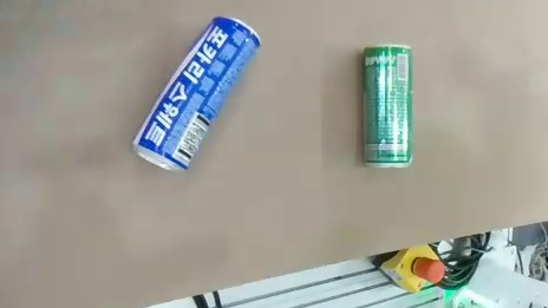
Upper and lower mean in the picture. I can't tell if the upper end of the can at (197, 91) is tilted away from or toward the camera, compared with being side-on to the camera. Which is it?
away
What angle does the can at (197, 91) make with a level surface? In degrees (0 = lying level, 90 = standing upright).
0°
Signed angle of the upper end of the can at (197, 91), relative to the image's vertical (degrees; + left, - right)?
-31
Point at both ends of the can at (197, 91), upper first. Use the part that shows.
(242, 22) and (157, 164)
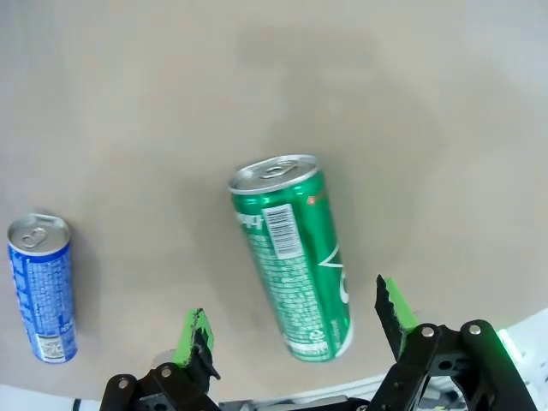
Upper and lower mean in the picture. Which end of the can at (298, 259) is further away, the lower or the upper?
lower
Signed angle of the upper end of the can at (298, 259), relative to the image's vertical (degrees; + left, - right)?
15
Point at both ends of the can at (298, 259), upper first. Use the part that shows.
(270, 158) and (326, 361)
